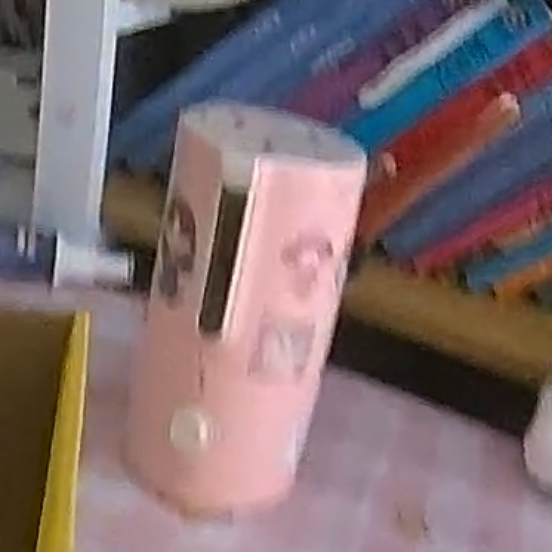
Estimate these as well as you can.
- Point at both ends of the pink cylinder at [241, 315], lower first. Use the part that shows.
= [193, 517] and [278, 111]
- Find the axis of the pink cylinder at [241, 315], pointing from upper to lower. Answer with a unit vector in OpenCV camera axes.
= x=-0.21, y=0.91, z=0.36
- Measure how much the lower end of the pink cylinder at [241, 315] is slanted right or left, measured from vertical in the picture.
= 12 degrees left
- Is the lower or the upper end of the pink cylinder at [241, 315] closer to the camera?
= the upper end
